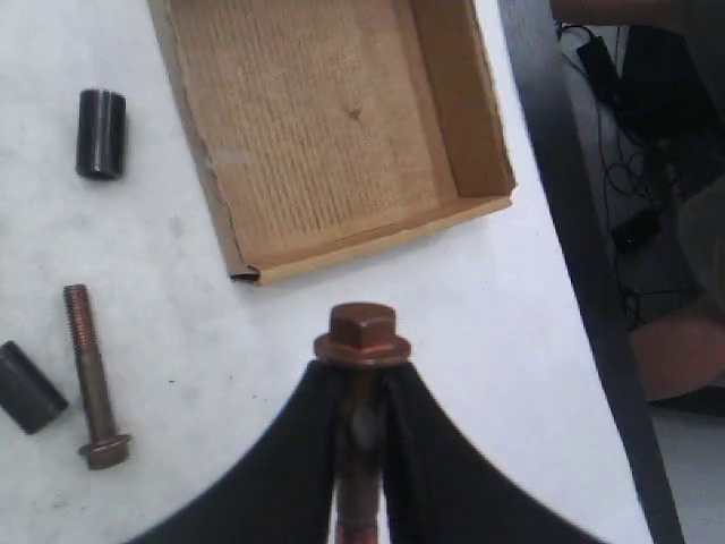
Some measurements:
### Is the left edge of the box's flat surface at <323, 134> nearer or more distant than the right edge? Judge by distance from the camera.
nearer

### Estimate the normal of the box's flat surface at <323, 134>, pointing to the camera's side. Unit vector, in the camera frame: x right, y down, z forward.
(0.48, -0.02, -0.88)

